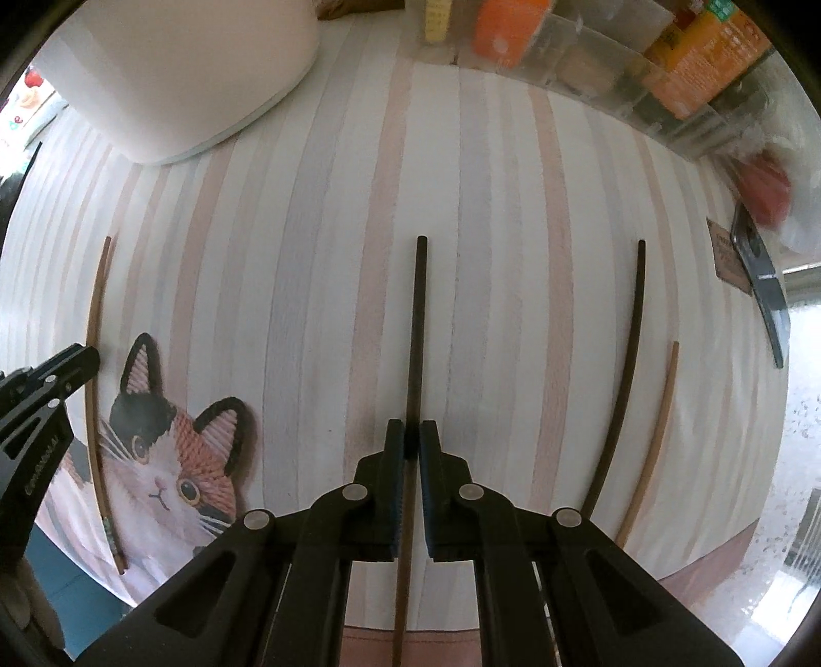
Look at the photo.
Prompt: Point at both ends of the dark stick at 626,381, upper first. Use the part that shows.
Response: 641,239 and 583,517

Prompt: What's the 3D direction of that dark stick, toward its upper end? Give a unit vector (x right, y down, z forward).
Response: [0.26, -0.96, 0.09]

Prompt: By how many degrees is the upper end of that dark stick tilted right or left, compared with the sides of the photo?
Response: 12° right

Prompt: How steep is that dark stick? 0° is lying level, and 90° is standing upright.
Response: 0°

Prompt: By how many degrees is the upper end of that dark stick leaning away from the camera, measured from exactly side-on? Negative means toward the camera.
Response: 7

